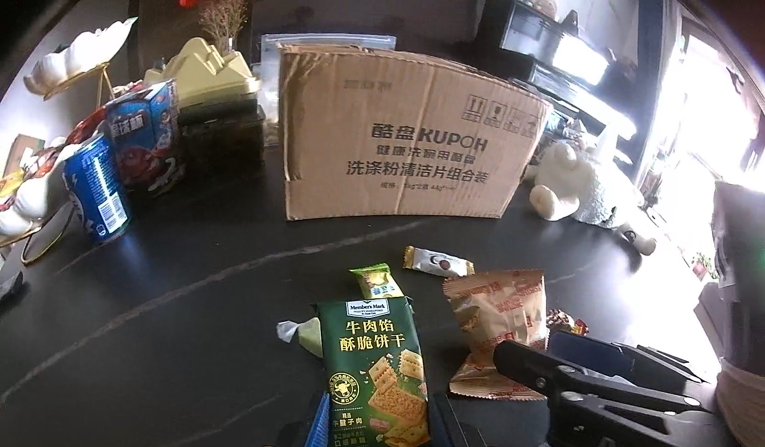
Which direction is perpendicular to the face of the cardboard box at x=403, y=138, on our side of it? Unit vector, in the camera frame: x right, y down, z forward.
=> x=0.24, y=0.63, z=-0.74
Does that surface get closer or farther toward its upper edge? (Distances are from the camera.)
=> closer
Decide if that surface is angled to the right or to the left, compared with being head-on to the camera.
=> right
